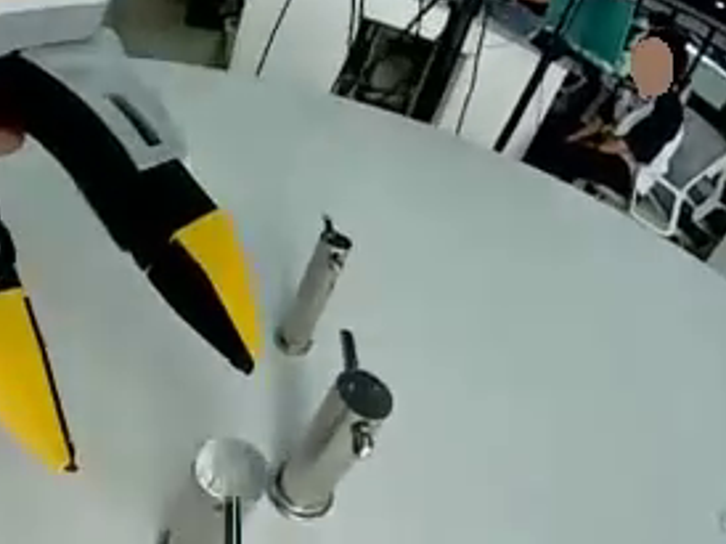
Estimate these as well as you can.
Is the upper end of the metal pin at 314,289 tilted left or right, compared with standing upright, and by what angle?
Right by 1 degree.
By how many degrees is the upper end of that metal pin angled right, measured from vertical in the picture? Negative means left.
24
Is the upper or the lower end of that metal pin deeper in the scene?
The lower end.
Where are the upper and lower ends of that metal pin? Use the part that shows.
342,225 and 286,352
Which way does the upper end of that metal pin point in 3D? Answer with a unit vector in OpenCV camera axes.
(0.38, -0.74, -0.55)
